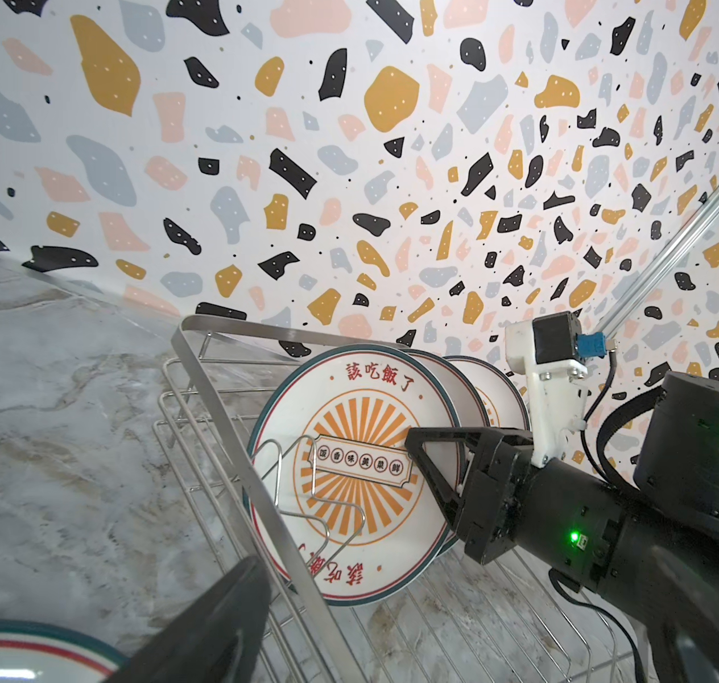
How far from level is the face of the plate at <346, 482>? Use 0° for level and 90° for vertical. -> 68°
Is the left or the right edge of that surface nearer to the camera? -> right
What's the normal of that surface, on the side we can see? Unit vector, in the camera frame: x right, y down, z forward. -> (-0.39, -0.36, -0.85)
